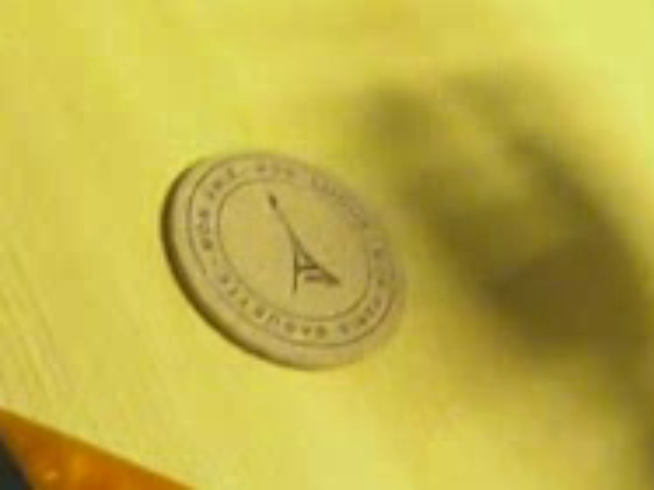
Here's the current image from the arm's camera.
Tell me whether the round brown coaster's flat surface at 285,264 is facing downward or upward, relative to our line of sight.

Up.

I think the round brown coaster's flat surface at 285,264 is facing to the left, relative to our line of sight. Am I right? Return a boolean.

False

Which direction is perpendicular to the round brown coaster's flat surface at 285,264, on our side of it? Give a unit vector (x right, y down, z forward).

x=0.57, y=-0.51, z=-0.64

